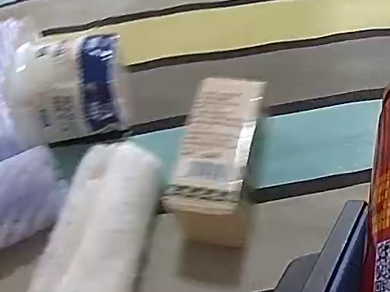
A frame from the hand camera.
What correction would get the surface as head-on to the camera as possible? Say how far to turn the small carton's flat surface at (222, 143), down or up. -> Turn it down by 37°
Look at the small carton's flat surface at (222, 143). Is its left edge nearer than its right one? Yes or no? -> No
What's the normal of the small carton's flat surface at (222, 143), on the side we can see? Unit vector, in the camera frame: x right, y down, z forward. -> (-0.24, -0.59, -0.77)
